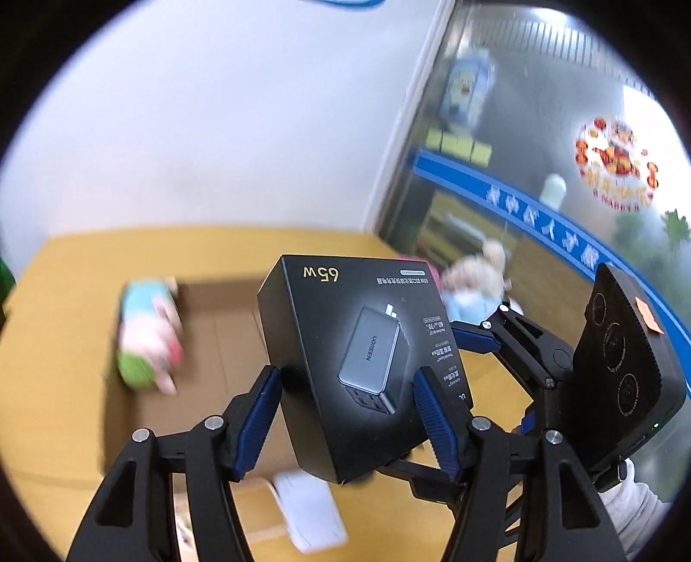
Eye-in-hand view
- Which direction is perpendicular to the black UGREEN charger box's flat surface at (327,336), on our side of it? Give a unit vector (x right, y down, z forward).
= [0.43, -0.40, -0.81]
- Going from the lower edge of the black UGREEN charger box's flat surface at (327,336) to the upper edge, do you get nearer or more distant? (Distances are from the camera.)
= more distant
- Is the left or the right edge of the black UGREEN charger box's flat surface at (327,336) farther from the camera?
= right
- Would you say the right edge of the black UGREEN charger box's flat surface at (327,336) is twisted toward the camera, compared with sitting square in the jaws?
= no
